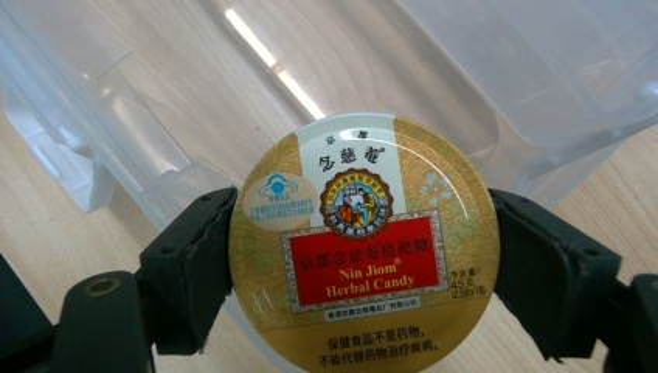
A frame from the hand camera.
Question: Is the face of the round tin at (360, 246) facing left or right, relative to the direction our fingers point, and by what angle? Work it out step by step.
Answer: Normal (right, down, forward): x=0.01, y=0.02, z=-1.00
Fingers: x=-0.01, y=-0.31, z=0.95
Result: 0 degrees

